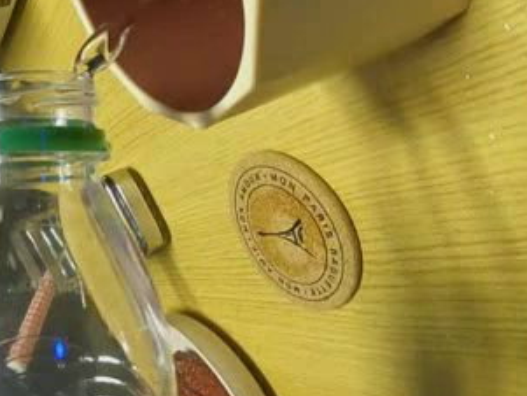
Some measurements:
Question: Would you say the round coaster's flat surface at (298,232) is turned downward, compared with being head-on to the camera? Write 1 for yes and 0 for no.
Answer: 1

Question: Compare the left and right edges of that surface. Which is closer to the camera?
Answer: right

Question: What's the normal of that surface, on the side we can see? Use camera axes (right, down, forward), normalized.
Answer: (-0.77, 0.36, -0.52)

